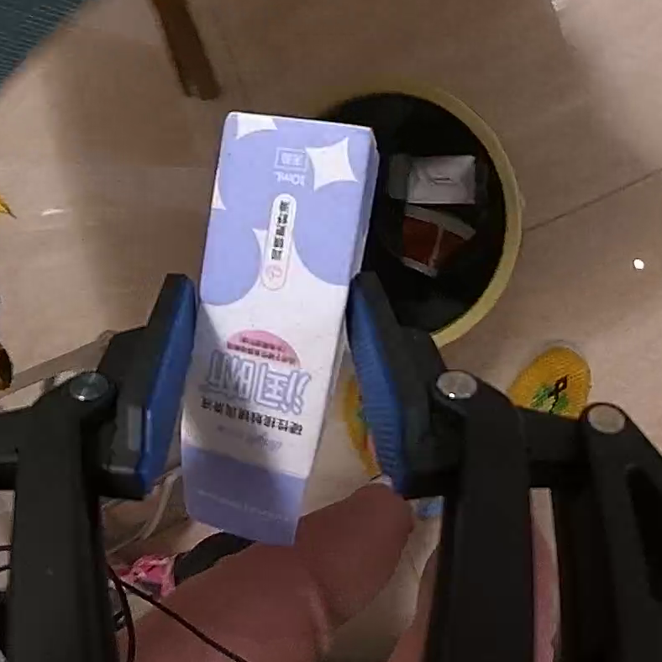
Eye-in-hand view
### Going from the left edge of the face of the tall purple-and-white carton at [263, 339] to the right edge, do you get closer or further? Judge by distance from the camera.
Closer.

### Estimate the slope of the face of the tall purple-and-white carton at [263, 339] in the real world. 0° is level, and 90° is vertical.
14 degrees.

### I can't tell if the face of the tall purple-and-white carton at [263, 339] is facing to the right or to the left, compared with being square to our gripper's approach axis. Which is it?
To the left.

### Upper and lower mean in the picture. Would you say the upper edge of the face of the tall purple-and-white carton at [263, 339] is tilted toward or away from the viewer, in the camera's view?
Toward the viewer.

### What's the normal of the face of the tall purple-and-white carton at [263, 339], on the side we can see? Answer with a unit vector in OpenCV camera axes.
(-0.18, 0.21, -0.96)

